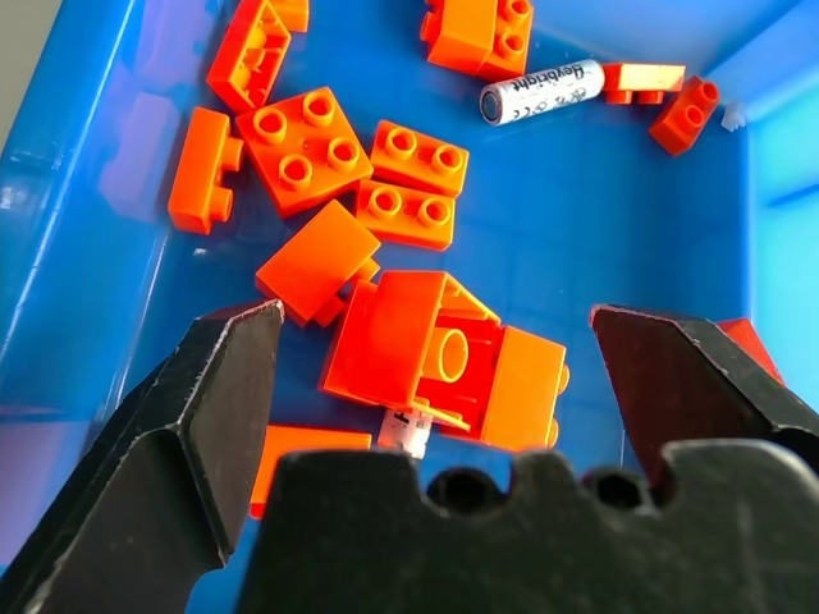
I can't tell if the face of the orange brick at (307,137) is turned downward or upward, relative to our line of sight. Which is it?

up

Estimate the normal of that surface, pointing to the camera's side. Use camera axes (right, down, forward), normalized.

(0.28, -0.20, -0.94)

